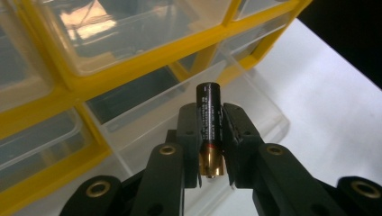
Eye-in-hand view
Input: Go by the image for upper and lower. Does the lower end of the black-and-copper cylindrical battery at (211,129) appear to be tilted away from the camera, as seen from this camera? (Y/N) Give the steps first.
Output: Ends: lower (212,177); upper (209,83)
Axis, upper to lower (right, down, forward): x=0.00, y=0.94, z=-0.35
Result: N
